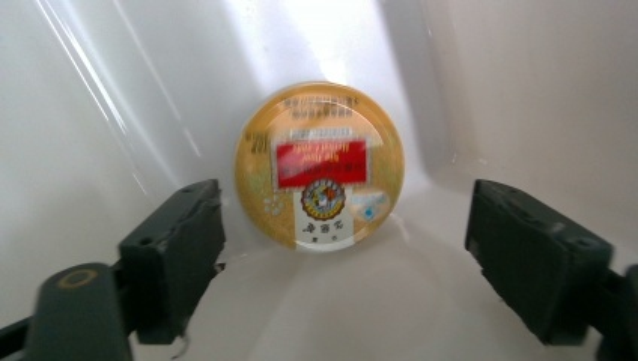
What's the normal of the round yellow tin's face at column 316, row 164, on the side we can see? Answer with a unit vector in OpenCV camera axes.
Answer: (0.11, 0.20, -0.97)
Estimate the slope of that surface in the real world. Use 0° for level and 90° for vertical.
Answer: 6 degrees.
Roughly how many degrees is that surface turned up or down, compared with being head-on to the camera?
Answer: Down by 9 degrees.
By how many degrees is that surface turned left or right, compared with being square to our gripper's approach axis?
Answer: Right by 6 degrees.
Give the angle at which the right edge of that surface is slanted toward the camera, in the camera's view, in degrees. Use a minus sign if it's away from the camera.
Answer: -6
